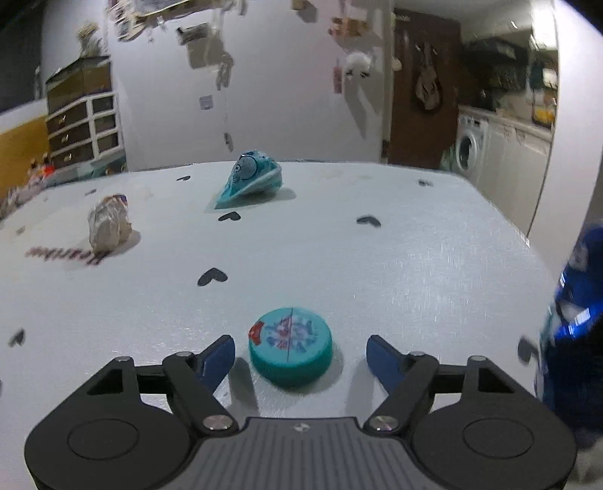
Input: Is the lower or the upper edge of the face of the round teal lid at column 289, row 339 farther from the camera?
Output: upper
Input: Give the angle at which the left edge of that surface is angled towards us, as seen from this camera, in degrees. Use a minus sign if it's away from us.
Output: -4
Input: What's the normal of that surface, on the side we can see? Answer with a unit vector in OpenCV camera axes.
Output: x=-0.03, y=-0.84, z=-0.54
